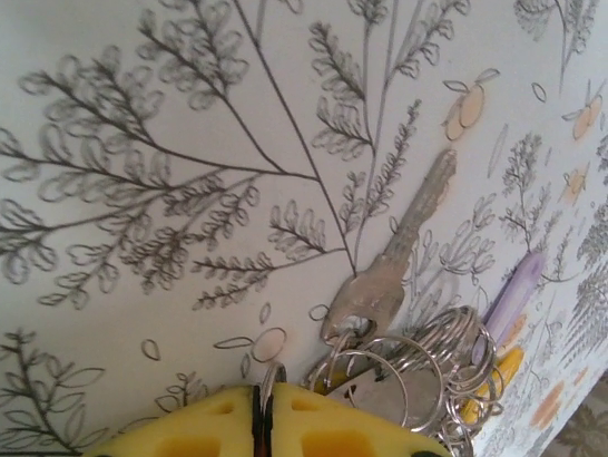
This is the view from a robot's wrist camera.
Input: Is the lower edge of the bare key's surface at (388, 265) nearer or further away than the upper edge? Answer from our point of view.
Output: Further away.
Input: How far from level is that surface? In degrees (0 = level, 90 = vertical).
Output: 1°.
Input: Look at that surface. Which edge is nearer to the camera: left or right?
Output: The left edge.
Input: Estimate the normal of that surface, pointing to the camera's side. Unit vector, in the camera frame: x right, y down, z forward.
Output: (0.63, 0.40, -0.67)
